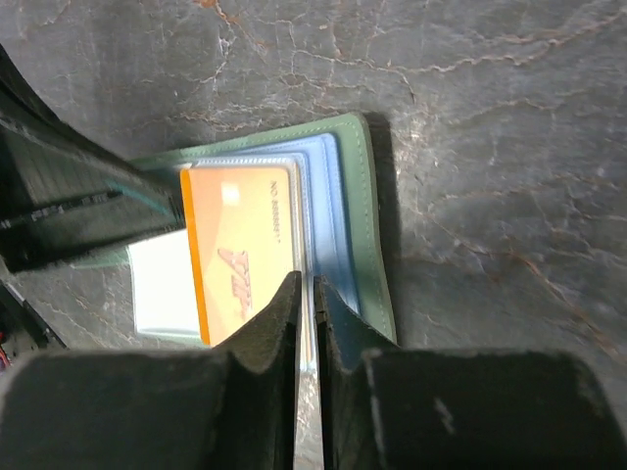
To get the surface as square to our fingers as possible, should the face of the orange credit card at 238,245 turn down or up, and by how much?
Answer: turn it down by 36°
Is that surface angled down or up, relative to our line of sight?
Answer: down
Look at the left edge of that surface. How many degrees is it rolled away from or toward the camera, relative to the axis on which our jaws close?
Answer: away from the camera by 26°
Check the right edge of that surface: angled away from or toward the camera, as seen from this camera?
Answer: toward the camera
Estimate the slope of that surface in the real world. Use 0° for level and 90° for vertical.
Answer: 9°
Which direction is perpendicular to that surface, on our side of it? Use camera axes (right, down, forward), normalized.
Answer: x=-0.42, y=0.23, z=-0.88
